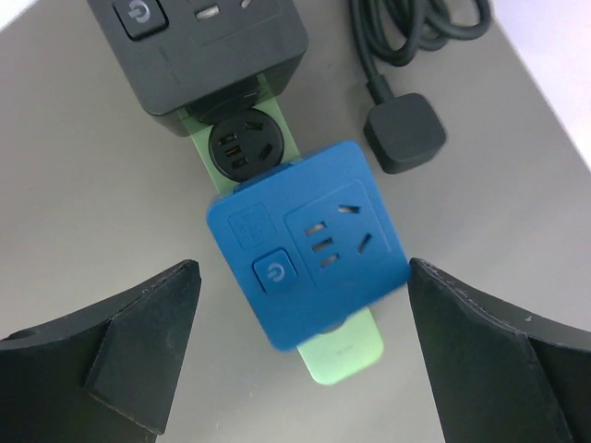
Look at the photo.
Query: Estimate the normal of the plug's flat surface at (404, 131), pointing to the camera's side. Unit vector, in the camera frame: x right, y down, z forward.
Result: [-0.01, -0.13, -0.99]
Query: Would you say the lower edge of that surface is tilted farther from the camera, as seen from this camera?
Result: No
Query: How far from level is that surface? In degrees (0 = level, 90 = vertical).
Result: 16 deg
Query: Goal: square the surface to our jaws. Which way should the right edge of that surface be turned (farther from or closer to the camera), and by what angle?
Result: Turn it closer to the camera by 1 deg
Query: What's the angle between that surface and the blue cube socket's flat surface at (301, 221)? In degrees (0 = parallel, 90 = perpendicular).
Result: 16 deg
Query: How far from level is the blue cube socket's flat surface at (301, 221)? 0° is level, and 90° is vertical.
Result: 2 deg
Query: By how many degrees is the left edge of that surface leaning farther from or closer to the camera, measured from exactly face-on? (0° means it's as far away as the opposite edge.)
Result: Closer by 8 deg
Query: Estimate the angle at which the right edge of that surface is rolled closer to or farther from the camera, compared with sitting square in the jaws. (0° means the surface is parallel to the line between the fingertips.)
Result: Farther by 9 deg
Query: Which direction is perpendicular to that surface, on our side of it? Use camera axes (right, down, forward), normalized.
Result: [0.13, 0.11, -0.99]
